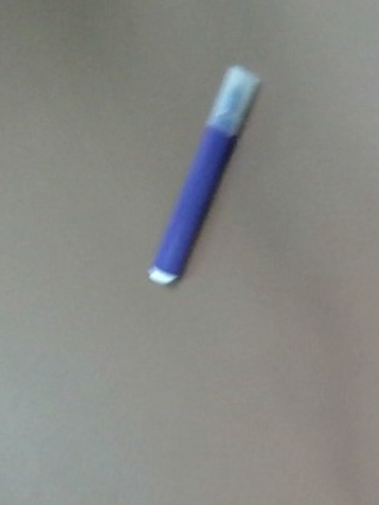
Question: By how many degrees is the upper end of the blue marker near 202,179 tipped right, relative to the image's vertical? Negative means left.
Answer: 23

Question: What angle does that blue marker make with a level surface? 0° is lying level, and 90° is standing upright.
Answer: 2 deg

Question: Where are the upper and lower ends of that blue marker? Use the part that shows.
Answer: 248,71 and 159,283

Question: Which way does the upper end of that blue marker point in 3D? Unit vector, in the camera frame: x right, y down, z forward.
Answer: x=0.40, y=-0.90, z=-0.18

